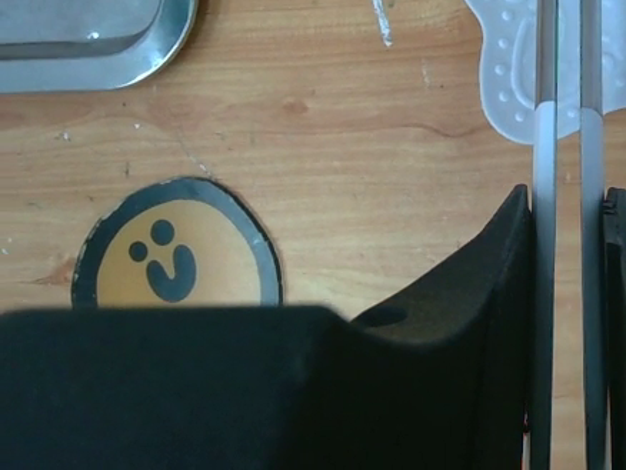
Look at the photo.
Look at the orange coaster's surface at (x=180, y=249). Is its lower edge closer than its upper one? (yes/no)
no

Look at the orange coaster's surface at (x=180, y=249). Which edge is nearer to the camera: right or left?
the right edge

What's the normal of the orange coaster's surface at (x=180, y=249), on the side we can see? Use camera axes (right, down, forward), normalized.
x=-0.50, y=0.16, z=-0.85

